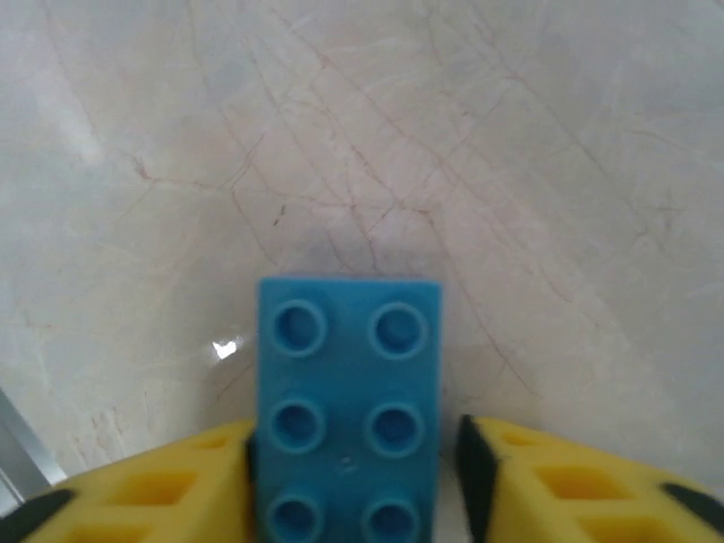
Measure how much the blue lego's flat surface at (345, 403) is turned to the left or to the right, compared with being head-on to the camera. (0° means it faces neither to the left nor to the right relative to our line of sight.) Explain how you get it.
Normal (right, down, forward): [-0.01, 0.03, -1.00]
Result: left by 3 deg
